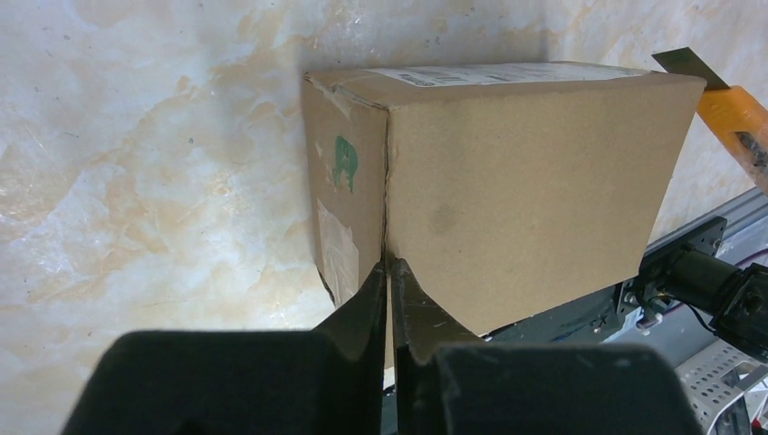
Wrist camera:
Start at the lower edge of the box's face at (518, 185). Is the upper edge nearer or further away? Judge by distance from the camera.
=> Nearer.
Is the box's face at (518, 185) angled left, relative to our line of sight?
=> Nope.
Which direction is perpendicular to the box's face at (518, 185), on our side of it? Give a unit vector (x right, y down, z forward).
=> (0.42, 0.40, -0.81)
